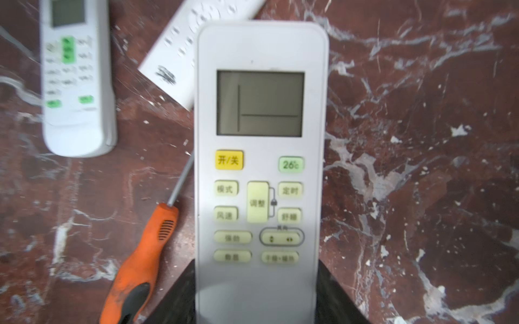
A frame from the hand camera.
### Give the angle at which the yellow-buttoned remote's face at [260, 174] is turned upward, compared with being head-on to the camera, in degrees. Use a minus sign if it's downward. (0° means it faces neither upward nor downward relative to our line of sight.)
-6

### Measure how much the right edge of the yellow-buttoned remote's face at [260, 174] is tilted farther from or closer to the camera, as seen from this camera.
Farther from the camera by 3 degrees

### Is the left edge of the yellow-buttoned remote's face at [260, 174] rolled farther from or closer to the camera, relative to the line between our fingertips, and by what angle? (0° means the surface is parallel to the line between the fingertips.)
0 degrees

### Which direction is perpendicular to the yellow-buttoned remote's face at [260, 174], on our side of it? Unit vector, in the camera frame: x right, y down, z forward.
(0.05, 0.05, -1.00)

